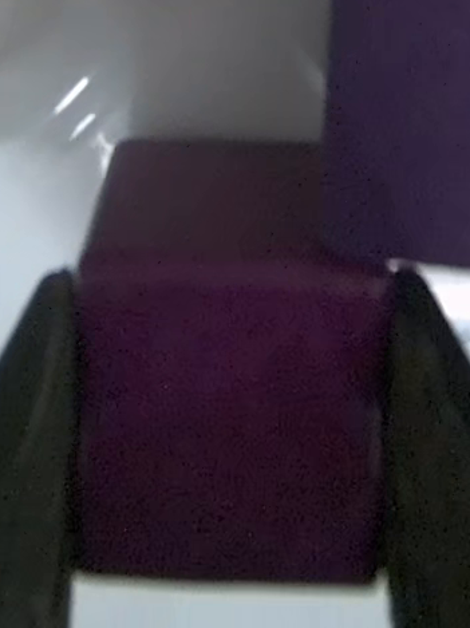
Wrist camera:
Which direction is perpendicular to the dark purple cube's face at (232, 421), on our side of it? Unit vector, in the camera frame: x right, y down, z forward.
(-0.03, 0.43, -0.90)
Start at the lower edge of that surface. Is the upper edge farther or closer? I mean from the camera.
closer
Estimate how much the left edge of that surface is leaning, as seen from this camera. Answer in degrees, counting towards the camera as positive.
-2
